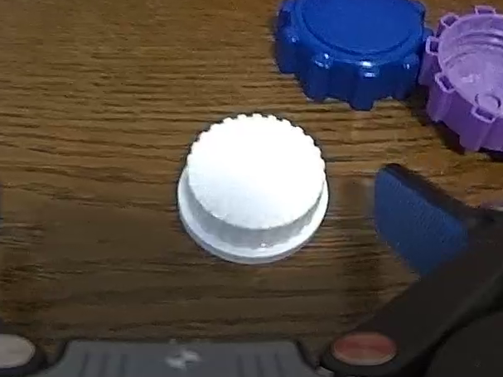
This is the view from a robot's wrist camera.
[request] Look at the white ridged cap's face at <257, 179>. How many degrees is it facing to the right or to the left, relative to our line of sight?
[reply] to the right by 2 degrees
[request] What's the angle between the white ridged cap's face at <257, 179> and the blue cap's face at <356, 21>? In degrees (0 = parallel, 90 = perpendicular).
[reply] 4 degrees
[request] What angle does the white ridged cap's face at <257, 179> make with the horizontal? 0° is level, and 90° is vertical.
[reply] 4 degrees
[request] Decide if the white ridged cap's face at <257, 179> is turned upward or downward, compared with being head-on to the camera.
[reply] upward
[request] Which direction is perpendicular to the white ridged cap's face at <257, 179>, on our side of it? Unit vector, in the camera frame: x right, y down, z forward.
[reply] x=0.02, y=-0.50, z=-0.87
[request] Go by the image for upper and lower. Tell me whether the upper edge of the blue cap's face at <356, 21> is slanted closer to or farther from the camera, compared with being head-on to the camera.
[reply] farther from the camera
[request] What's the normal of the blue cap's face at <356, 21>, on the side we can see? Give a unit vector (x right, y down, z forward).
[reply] x=0.03, y=-0.56, z=-0.83
